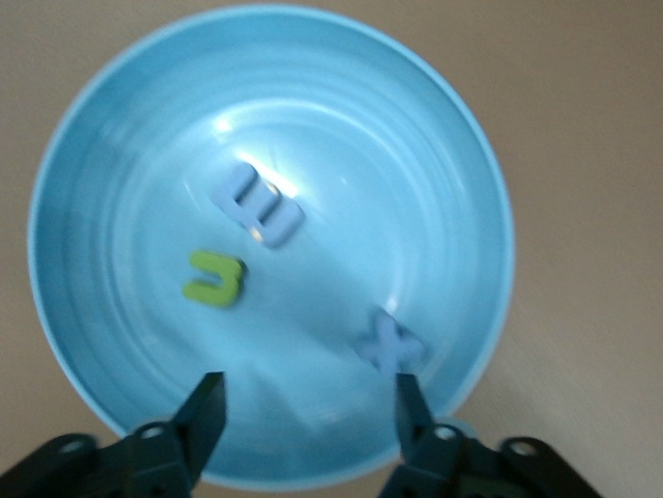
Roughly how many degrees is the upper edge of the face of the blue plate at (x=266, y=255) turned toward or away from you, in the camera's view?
4 deg toward
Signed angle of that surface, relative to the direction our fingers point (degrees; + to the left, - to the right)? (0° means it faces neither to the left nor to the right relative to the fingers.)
-2
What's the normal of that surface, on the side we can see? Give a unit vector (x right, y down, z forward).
(0.03, 0.05, -1.00)
